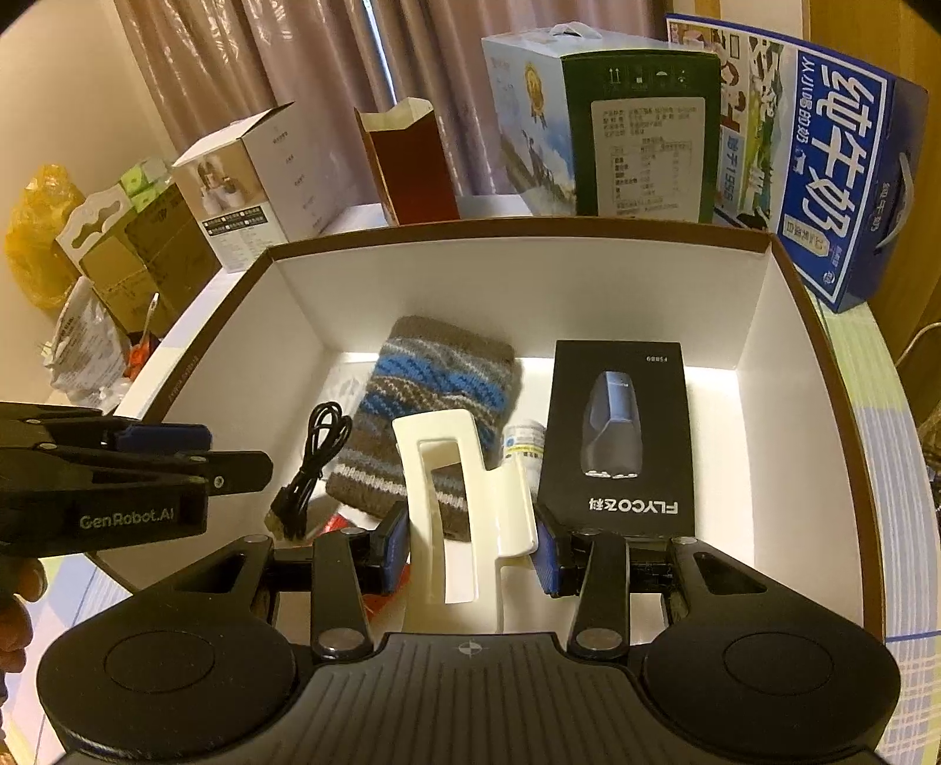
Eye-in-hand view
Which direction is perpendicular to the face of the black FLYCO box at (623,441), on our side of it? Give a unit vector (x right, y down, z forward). x=-0.23, y=-0.63, z=-0.74
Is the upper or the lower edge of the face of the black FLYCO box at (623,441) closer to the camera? lower
